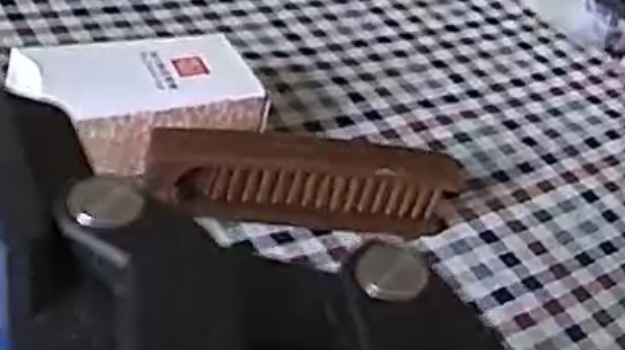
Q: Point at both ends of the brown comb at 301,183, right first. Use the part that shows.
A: 461,201 and 141,157
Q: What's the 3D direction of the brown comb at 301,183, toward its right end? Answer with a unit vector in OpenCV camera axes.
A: x=0.95, y=0.17, z=0.26
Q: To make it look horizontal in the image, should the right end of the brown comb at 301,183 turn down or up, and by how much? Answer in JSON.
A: {"turn": "up", "degrees": 8}
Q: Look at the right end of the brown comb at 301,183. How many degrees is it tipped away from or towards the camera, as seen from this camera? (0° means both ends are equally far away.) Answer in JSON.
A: {"direction": "away", "degrees": 15}
